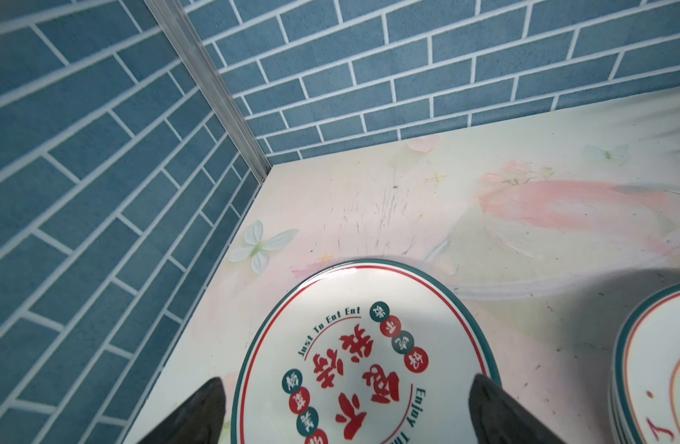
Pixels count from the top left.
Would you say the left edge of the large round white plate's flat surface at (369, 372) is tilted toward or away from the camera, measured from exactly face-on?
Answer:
away
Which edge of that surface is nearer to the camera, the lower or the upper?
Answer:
lower
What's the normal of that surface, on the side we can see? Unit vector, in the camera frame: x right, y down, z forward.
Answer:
x=-0.33, y=-0.67, z=-0.67
